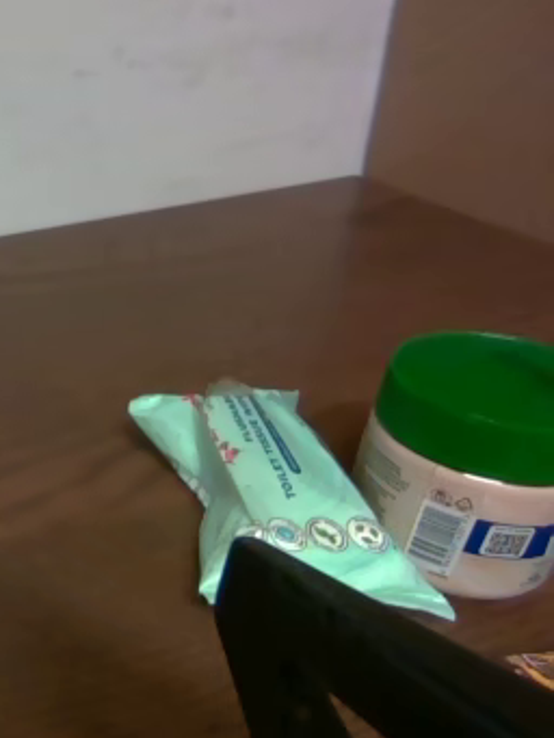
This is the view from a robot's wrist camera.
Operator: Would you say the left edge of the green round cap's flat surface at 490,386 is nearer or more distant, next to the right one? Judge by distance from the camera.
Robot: nearer
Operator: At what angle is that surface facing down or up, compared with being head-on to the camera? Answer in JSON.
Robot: {"direction": "up", "degrees": 58}
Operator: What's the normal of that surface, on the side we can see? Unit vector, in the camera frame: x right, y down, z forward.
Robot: (0.16, -0.82, -0.54)
